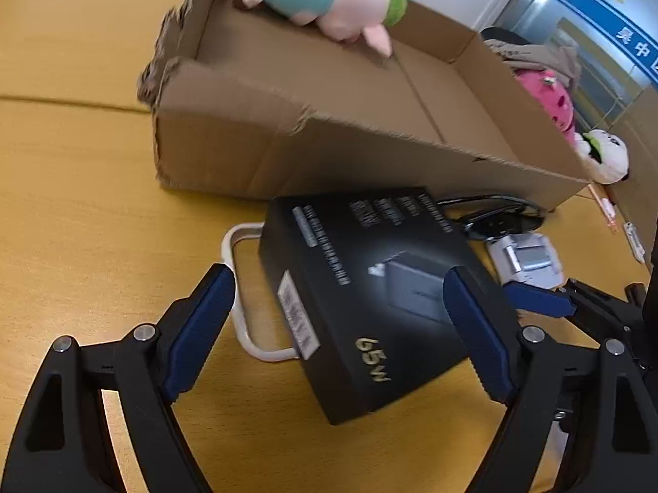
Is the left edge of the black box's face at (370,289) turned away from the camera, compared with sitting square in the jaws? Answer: No
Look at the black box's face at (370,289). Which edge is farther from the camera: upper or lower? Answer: Upper
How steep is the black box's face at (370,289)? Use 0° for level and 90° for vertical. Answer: 5°
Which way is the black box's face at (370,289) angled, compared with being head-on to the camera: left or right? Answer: Right
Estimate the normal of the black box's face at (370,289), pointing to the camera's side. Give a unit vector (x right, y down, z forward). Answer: x=0.30, y=-0.49, z=-0.82
